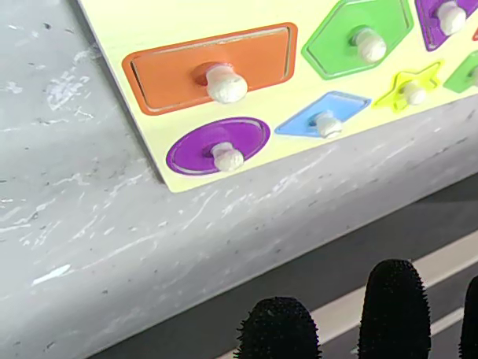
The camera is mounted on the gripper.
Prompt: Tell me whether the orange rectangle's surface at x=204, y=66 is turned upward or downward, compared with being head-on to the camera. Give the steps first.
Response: Normal (right, down, forward): x=0.42, y=0.82, z=-0.40
Result: Down.

